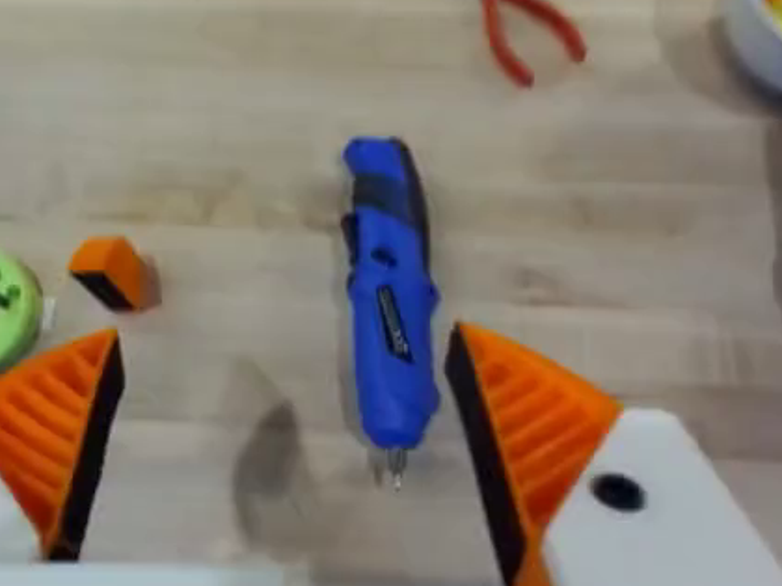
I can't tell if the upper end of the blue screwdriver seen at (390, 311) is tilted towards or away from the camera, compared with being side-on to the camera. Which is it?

Away from the camera.

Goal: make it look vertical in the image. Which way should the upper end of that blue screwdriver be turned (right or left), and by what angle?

Turn it right by 3 deg.

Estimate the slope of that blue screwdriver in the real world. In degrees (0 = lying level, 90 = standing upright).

2 deg.

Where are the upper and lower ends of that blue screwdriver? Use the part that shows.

(380, 136) and (401, 488)

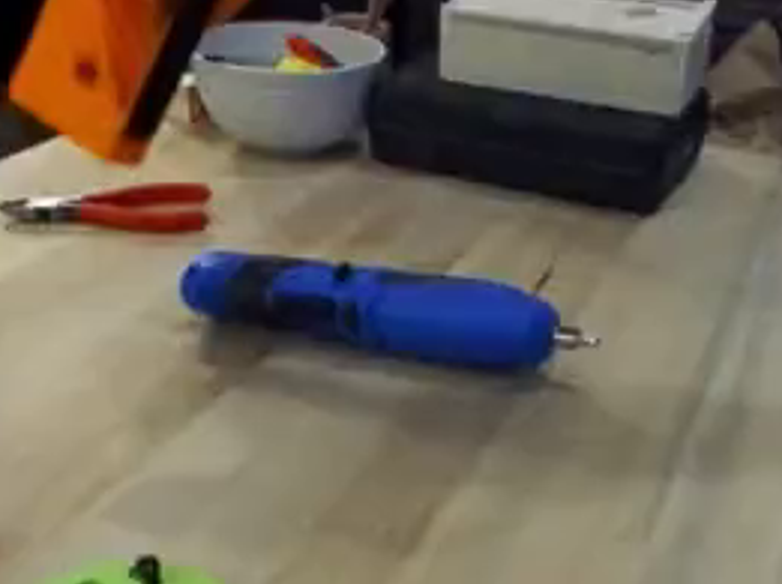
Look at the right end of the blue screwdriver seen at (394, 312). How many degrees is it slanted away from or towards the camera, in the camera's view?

Towards the camera by 19 deg.

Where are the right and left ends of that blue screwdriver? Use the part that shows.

(597, 343) and (181, 281)

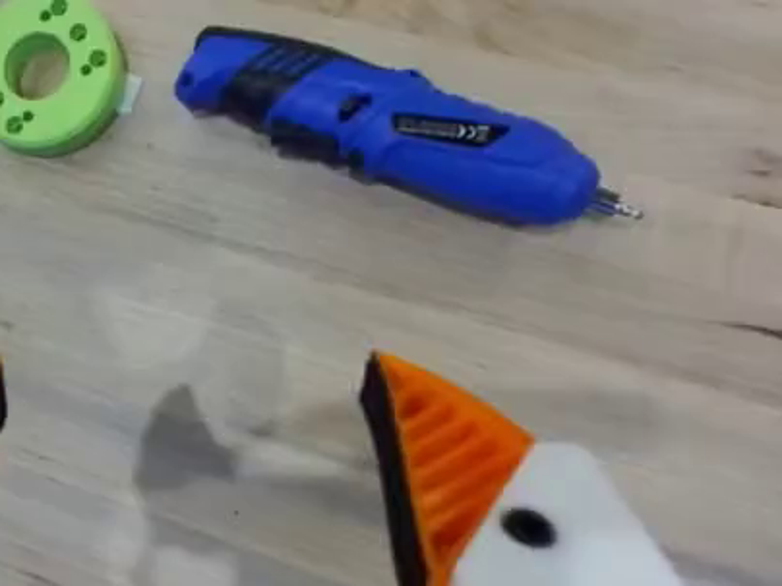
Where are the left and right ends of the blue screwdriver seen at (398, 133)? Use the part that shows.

(185, 53) and (637, 222)

